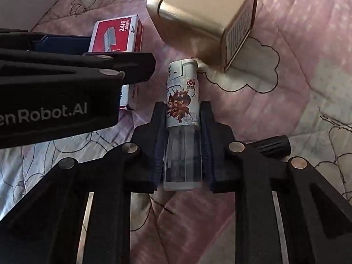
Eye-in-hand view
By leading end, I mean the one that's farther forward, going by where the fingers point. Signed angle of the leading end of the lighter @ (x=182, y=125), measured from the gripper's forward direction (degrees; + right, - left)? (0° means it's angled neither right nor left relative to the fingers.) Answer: -1
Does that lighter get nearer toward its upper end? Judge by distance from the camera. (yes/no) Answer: No.
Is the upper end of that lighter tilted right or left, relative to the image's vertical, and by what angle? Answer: 1° left.
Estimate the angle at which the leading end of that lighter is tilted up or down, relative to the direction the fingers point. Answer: 35° up.
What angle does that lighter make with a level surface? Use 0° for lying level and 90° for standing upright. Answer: 11°.
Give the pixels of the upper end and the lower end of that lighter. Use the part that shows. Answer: (x=181, y=59) and (x=183, y=190)
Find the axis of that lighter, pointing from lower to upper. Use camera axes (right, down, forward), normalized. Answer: (0.00, -0.94, 0.33)
